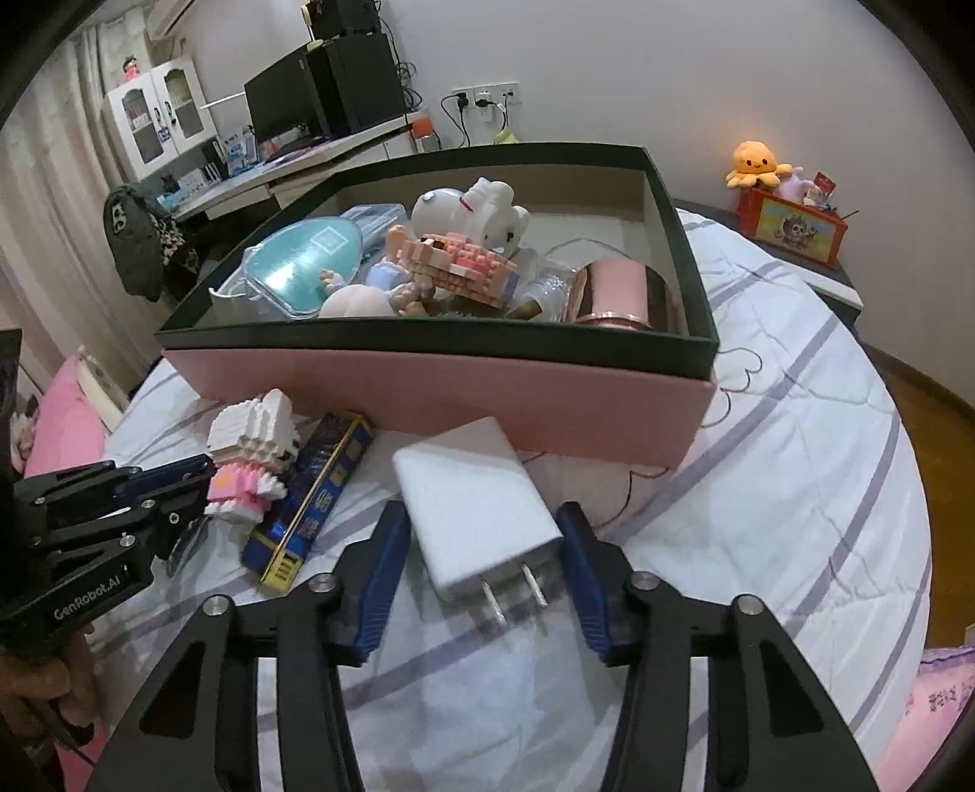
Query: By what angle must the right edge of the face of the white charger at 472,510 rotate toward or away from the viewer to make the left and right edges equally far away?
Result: Turn it away from the viewer by 7°
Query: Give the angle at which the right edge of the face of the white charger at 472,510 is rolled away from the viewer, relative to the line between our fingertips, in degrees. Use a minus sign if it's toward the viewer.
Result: -5
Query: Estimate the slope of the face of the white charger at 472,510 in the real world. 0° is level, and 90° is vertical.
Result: 5°
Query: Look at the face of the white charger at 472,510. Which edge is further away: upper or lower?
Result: The upper edge
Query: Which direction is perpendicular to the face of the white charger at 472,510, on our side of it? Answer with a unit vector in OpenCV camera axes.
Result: [-0.07, -0.68, -0.73]
